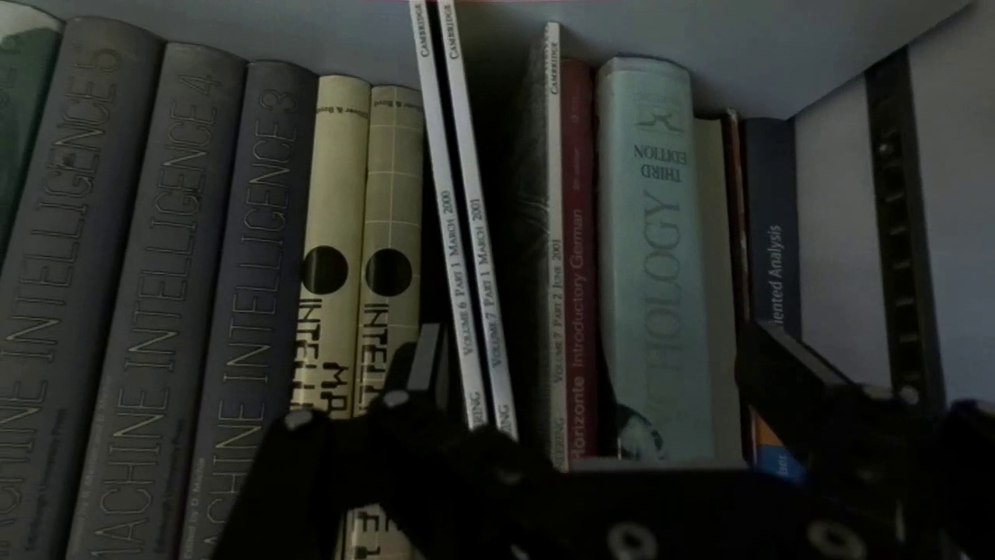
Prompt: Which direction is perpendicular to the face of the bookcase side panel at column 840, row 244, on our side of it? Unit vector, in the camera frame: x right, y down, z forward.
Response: x=-0.99, y=-0.09, z=-0.15

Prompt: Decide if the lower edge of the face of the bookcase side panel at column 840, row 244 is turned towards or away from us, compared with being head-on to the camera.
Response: Towards.

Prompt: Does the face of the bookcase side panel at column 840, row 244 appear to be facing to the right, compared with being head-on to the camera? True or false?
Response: False.

